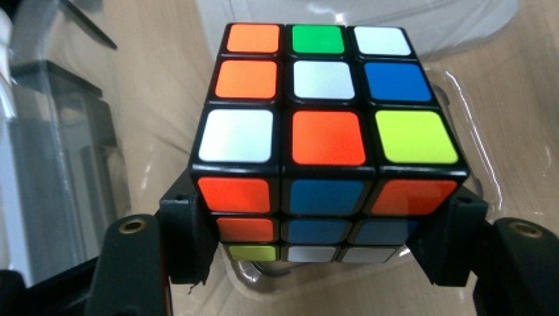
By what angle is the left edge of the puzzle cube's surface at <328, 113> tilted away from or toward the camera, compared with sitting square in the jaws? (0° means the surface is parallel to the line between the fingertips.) 0 degrees
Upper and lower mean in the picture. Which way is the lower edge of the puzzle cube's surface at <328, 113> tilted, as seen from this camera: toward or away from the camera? Toward
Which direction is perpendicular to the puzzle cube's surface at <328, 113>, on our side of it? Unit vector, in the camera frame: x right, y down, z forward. (0.01, -0.55, -0.83)
